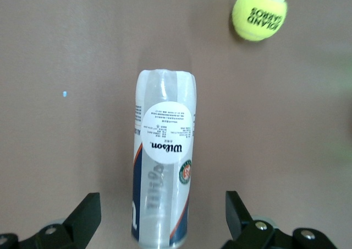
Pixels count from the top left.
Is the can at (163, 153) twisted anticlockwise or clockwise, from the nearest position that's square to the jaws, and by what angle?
Clockwise by 5 deg.
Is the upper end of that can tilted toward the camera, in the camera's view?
Yep.
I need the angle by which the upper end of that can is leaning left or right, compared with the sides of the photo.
Right by 4 deg.
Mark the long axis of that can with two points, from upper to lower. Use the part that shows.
(169, 69) and (156, 248)
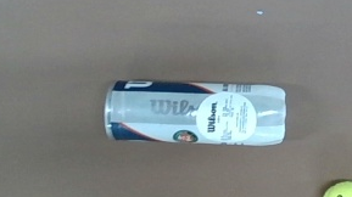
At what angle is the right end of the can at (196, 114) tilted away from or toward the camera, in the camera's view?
Toward by 7 deg.
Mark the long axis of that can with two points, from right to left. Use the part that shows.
(285, 117) and (104, 110)
